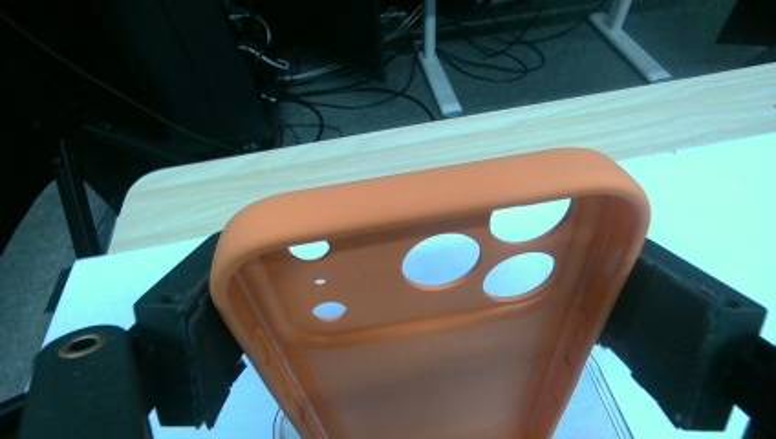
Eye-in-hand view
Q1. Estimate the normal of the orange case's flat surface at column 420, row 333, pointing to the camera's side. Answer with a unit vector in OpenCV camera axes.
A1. [0.11, 0.58, -0.81]

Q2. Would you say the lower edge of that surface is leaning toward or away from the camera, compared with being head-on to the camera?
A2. Away.

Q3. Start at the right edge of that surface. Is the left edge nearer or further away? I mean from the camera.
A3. Nearer.

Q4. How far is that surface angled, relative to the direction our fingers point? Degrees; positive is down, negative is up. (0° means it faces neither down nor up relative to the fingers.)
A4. 17

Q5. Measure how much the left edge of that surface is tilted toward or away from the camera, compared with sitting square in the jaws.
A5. Toward by 6 degrees.

